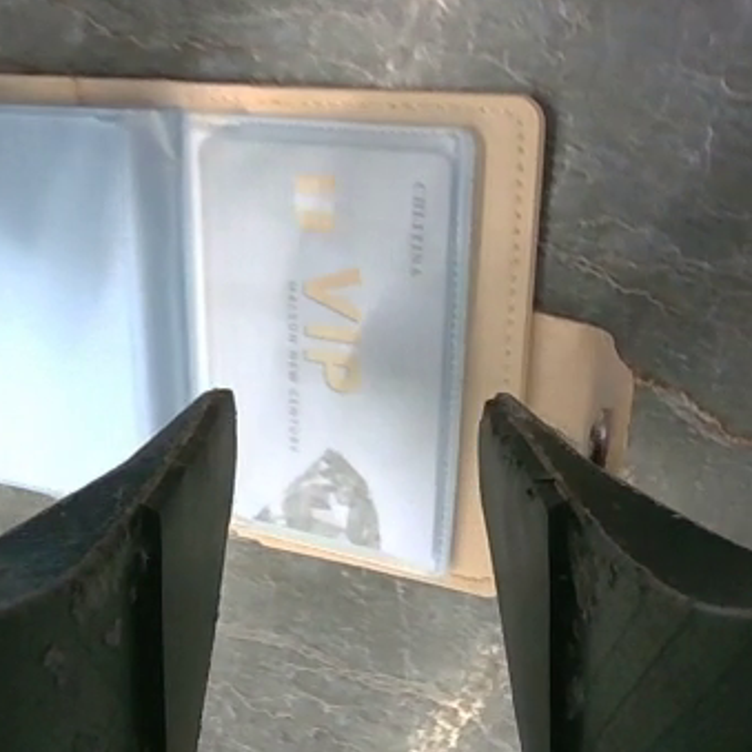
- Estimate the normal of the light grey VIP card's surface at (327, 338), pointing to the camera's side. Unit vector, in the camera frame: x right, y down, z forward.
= x=-0.36, y=0.33, z=-0.87
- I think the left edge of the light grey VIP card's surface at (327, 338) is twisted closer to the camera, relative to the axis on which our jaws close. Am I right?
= No
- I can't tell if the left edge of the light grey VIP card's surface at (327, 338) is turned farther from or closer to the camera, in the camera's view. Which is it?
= Farther
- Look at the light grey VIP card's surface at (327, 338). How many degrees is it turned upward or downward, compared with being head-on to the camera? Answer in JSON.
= {"direction": "down", "degrees": 18}
